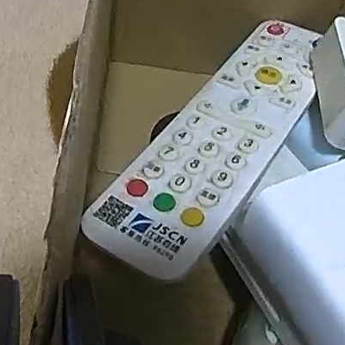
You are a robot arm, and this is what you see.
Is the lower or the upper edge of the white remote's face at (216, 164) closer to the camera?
The lower edge
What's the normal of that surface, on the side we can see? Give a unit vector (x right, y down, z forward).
[-0.06, -0.64, -0.77]
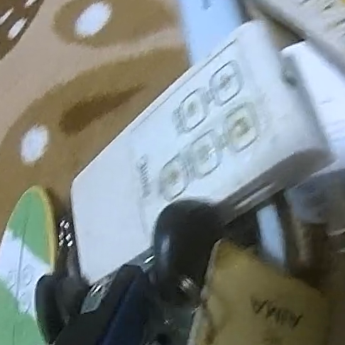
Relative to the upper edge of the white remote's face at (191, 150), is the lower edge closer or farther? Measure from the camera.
Closer
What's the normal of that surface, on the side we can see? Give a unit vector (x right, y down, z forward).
[-0.73, -0.20, -0.66]
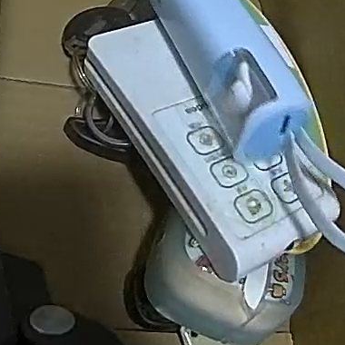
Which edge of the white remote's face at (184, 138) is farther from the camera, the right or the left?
The right edge
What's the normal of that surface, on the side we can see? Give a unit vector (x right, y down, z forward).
[0.20, -0.55, -0.81]
